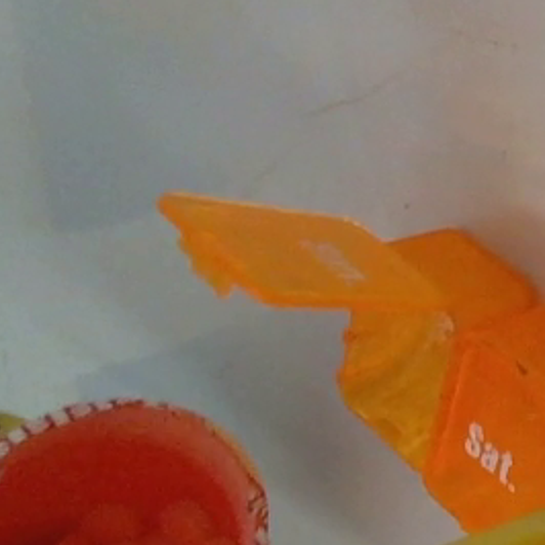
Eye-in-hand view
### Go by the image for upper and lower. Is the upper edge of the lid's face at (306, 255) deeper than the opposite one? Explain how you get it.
Normal (right, down, forward): x=0.42, y=-0.79, z=-0.44
Result: Yes

